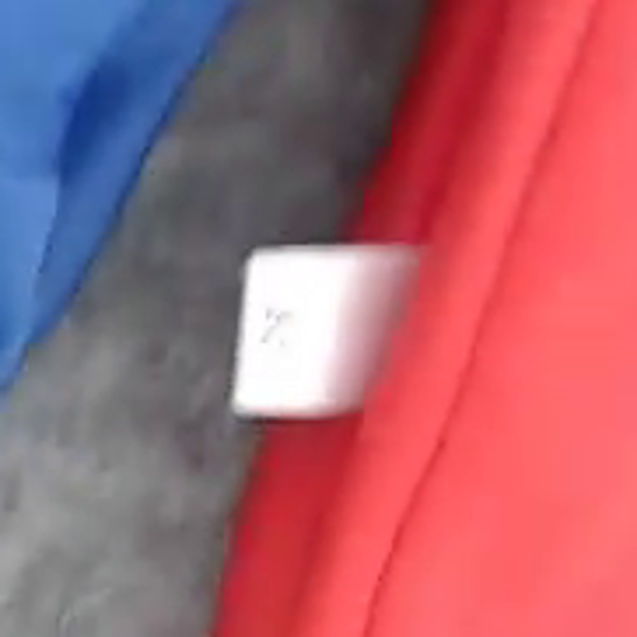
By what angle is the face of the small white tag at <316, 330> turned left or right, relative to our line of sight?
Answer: 20° right
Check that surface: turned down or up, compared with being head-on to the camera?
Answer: down
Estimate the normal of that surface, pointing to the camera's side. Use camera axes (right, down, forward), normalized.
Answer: [0.34, 0.22, -0.91]
